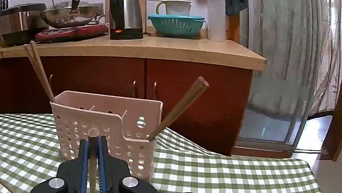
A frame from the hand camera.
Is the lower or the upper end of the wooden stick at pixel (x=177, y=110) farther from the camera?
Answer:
the lower end
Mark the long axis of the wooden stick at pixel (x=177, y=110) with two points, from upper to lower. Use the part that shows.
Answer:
(x=204, y=80) and (x=149, y=139)
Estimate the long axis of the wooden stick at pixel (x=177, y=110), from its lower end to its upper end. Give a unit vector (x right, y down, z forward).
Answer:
[0.51, -0.61, -0.61]
